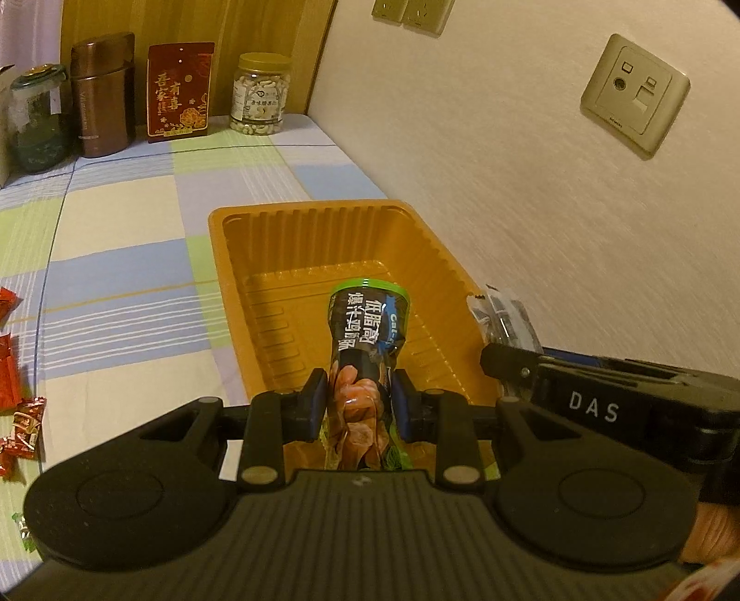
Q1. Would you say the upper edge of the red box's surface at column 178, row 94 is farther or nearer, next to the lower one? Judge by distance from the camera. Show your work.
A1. Normal (right, down, forward): (0.51, 0.72, -0.47)
Result: nearer

